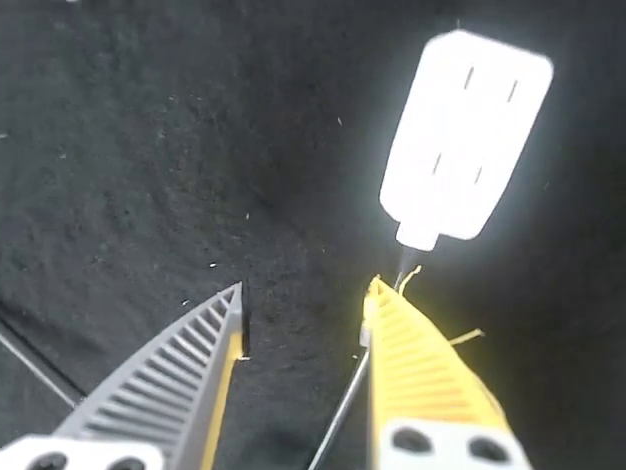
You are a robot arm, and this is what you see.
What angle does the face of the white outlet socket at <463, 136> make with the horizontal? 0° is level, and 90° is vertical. 5 degrees.
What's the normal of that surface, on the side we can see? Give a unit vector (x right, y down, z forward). [-0.02, 0.30, -0.95]
